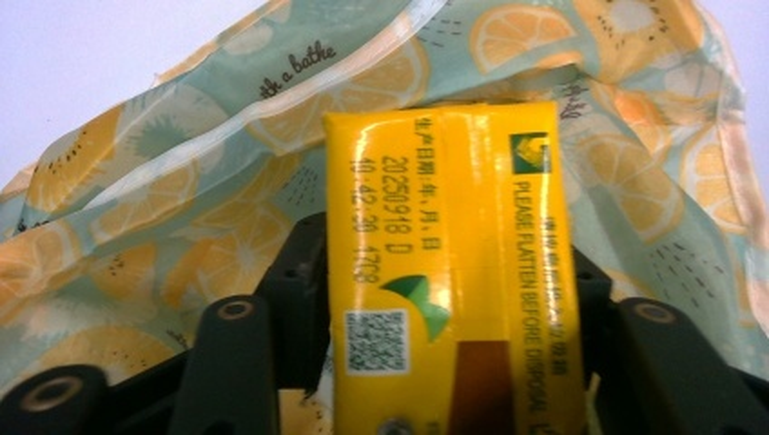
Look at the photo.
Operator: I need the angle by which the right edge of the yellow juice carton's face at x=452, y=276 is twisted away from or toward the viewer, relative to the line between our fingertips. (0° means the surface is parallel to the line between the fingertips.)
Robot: 0°.
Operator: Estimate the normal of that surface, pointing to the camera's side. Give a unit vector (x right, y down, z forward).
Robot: (0.00, -0.11, -0.99)
